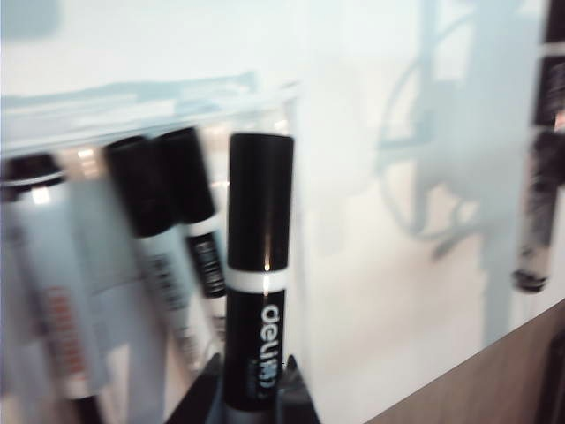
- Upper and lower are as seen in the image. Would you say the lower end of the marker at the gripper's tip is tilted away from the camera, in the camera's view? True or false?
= True.
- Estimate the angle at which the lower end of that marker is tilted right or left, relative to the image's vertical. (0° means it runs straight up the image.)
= Left by 3°.
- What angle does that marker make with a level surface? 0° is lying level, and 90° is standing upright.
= 8°.
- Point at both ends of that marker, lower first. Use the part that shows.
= (x=250, y=421) and (x=263, y=133)
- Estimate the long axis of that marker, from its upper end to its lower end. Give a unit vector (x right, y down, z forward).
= [-0.05, 1.00, 0.08]
